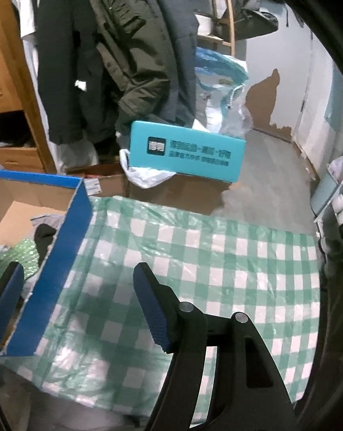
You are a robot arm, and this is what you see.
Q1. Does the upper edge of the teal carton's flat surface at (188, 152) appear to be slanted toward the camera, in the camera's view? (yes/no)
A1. Yes.

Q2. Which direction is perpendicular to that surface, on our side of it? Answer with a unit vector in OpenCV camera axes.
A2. [0.05, 0.57, -0.82]

